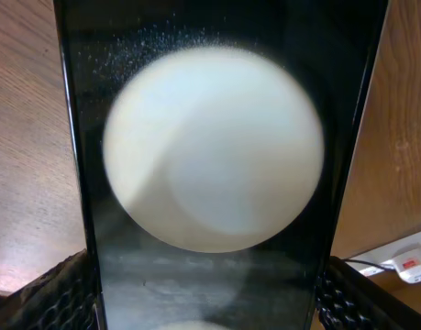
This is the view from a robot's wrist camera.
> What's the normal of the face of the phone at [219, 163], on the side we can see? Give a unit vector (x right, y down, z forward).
(0.00, 0.34, -0.94)
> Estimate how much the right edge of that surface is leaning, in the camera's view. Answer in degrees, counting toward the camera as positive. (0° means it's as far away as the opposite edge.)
-2
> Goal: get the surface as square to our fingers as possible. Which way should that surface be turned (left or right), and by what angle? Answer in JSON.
{"turn": "none", "degrees": 0}
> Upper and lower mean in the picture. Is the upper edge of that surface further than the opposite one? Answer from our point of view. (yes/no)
No.
